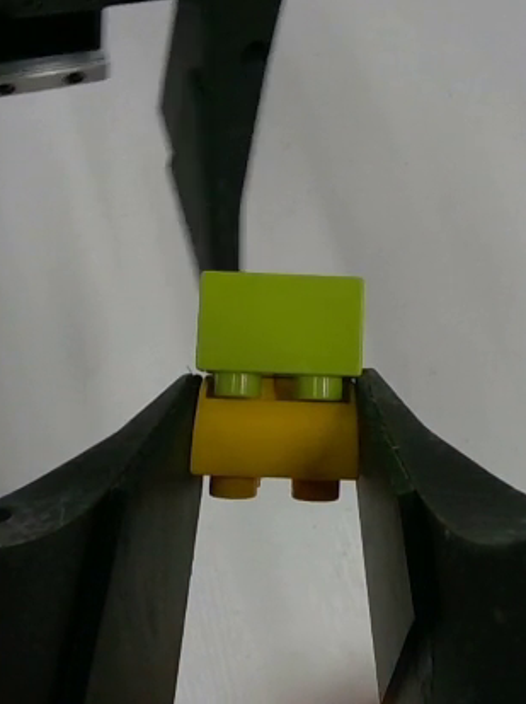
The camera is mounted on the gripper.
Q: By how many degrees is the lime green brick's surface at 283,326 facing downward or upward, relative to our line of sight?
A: 9° up.
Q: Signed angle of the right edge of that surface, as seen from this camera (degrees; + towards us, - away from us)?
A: 1
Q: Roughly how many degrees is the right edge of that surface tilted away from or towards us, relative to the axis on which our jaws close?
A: 1° away.
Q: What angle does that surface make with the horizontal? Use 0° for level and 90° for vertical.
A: 11°.
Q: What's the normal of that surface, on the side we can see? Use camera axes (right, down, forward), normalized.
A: x=-0.05, y=-0.12, z=-0.99
